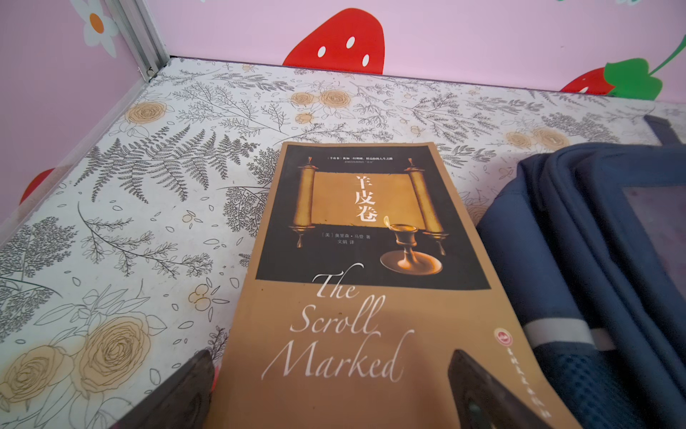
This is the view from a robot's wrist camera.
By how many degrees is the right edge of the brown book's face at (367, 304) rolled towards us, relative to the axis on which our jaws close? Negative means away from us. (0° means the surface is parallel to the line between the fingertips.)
-3
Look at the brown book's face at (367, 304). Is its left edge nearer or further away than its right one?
nearer
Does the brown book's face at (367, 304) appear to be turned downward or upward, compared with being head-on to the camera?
up
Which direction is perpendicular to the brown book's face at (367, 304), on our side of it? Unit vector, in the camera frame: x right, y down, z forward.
(0.09, -0.72, -0.68)
